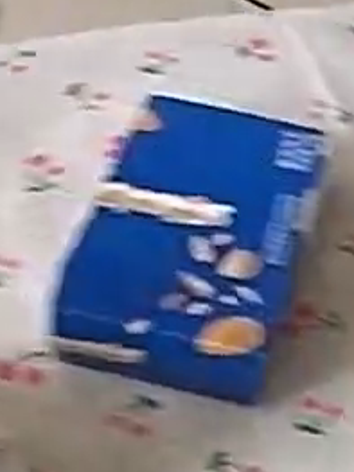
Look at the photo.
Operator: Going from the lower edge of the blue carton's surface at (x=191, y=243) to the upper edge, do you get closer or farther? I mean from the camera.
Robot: farther
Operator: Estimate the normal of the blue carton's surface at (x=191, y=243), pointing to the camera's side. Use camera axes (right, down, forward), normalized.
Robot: (0.06, -0.68, -0.73)
